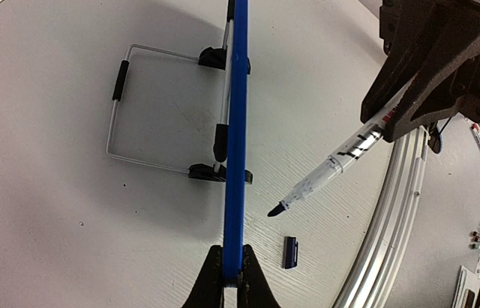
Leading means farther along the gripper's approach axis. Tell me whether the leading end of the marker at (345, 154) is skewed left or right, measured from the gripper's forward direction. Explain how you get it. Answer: Ends: right (414, 84); left (269, 217)
Axis, left to right (right, down, forward): [0.80, -0.60, 0.07]
Fingers: [-0.02, -0.53, 0.85]
Result: right
